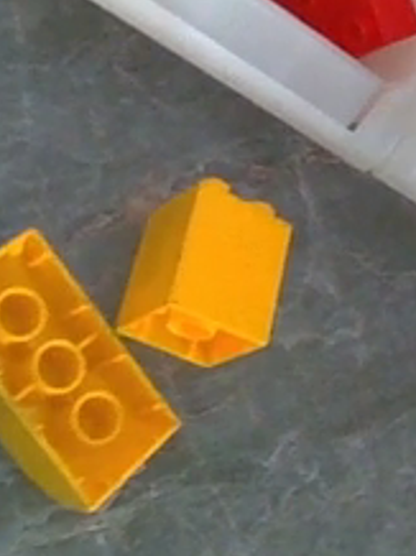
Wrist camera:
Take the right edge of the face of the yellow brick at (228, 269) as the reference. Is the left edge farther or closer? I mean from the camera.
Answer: closer
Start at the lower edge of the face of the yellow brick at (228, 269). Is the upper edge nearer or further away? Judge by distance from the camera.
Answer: further away
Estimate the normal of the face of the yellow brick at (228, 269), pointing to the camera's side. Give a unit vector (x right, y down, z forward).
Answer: x=0.51, y=-0.25, z=-0.82
